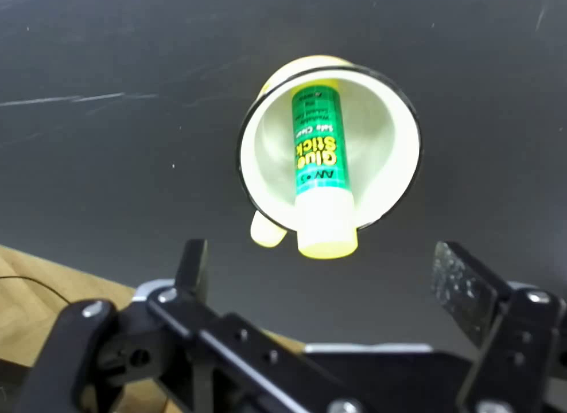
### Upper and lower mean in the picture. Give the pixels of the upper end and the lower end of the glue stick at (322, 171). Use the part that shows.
(313, 81) and (330, 258)

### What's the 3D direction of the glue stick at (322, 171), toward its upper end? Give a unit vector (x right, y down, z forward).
(-0.06, -0.94, 0.33)

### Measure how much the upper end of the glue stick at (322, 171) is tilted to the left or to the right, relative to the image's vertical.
6° left

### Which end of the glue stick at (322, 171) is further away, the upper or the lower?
Upper

